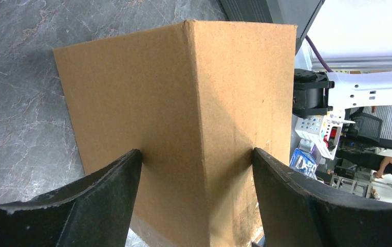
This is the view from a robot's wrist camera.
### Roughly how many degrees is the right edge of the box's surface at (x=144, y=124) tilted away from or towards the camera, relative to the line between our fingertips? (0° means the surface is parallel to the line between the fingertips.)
43° towards

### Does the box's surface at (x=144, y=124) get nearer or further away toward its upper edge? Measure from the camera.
nearer

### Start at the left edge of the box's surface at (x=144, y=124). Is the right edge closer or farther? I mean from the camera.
closer

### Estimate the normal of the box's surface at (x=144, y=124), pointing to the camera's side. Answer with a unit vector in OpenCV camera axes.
(-0.68, 0.29, -0.68)

